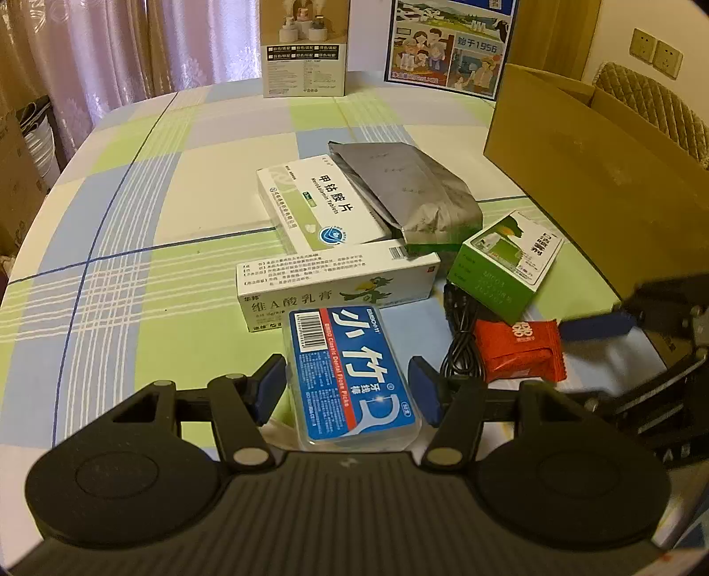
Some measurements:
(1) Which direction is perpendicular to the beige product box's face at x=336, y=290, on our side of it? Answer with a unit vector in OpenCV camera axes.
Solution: x=0.28, y=0.71, z=-0.65
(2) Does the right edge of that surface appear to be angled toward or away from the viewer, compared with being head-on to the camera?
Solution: Away
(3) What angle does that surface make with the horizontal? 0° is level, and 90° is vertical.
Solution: 84 deg
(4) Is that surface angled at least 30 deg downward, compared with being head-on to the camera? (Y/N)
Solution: Y
